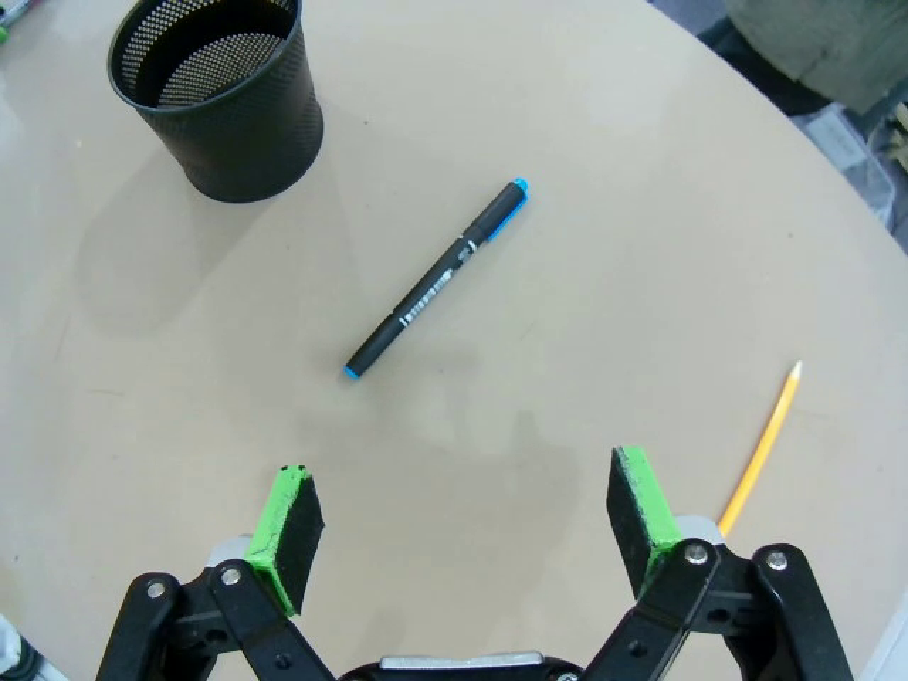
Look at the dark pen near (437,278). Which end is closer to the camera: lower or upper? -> lower
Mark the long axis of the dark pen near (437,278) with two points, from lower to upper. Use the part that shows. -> (349,375) and (527,182)
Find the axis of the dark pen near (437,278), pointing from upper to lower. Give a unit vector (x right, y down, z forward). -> x=-0.65, y=0.74, z=-0.19
